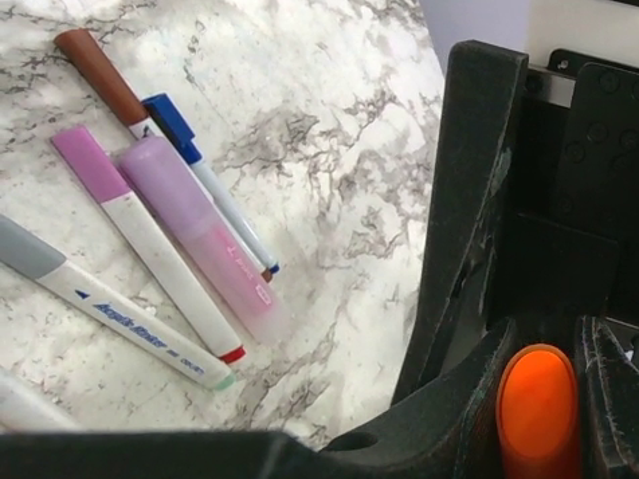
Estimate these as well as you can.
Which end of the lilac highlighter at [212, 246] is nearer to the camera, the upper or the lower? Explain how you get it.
Ends: upper [136, 141]; lower [280, 339]
Axis, lower to upper (right, down, forward): x=-0.43, y=-0.80, z=-0.41
Result: upper
